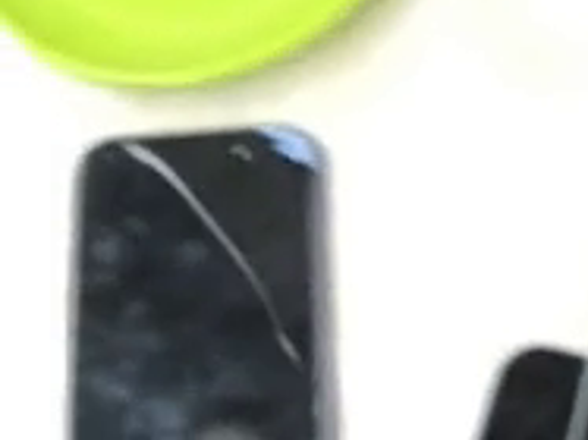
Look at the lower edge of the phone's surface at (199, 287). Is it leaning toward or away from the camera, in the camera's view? Toward the camera.
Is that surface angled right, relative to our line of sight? Nope.
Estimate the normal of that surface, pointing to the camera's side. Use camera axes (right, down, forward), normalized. x=-0.23, y=-0.30, z=-0.93
